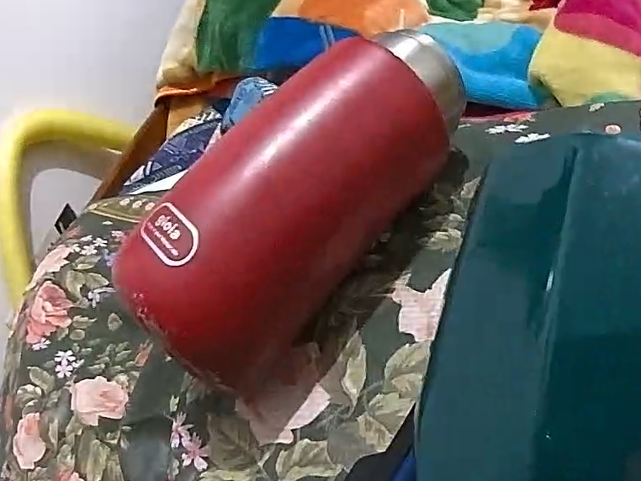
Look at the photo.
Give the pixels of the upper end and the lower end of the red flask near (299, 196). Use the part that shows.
(447, 54) and (175, 357)
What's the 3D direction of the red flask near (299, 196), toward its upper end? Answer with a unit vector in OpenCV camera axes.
(0.64, -0.73, 0.24)
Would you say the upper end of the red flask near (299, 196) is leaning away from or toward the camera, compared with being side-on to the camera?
Away.
